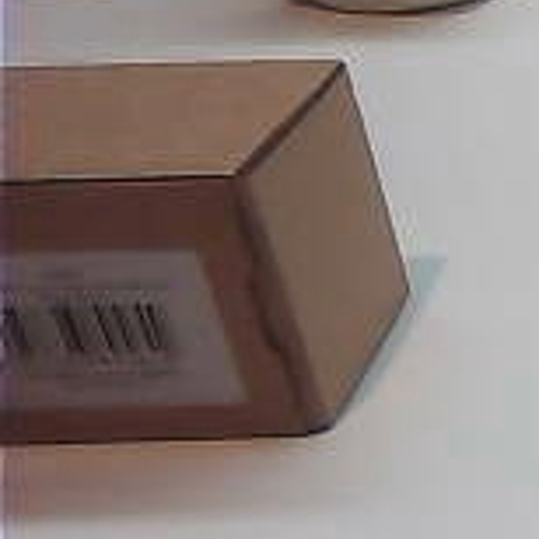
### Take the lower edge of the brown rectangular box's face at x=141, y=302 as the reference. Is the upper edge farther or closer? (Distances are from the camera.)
Closer.

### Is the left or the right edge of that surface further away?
The left edge.

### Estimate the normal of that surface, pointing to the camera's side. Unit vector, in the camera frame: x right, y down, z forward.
[-0.37, 0.48, -0.79]

